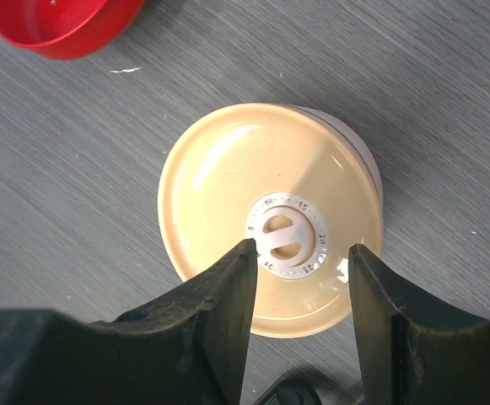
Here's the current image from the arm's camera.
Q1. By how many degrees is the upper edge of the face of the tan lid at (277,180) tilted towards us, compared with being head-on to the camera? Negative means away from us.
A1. 12

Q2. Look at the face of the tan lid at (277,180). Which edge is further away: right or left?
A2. the left edge

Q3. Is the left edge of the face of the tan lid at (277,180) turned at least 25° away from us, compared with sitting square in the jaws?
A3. no

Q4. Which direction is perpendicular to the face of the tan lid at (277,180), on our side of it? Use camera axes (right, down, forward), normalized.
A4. x=-0.42, y=0.24, z=-0.88

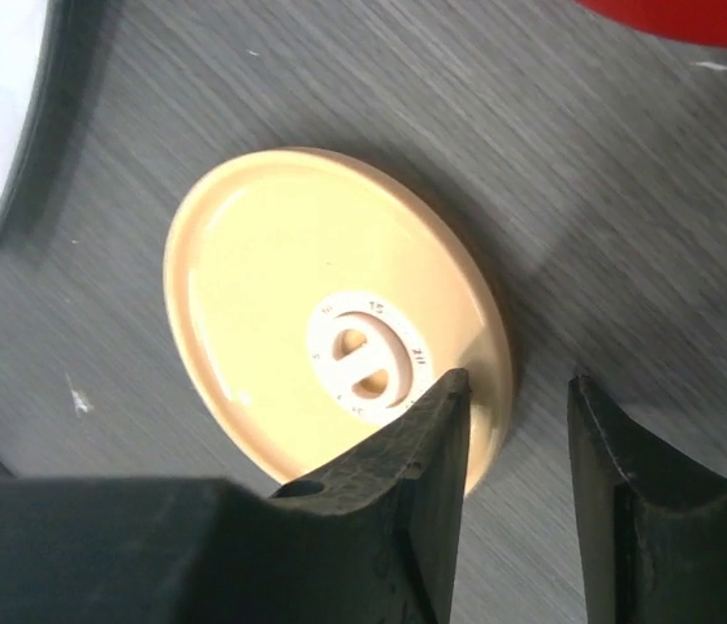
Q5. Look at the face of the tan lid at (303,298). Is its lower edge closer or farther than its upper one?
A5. farther

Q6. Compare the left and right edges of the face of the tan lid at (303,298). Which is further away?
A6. the left edge

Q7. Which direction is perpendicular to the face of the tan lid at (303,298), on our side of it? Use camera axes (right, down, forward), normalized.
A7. x=-0.55, y=0.36, z=-0.75

